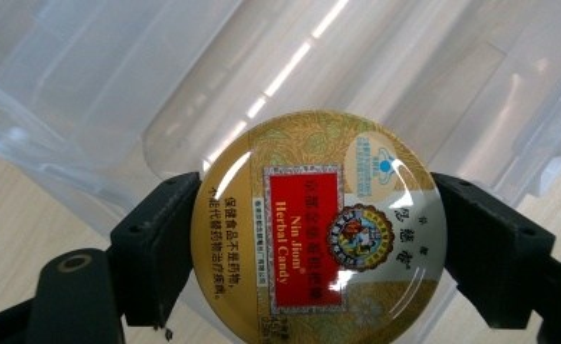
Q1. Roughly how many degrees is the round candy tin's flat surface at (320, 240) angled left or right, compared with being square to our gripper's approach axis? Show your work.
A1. Normal (right, down, forward): [-0.04, -0.01, -1.00]
Fingers: [0.02, -0.30, 0.95]
Result: 1 deg left

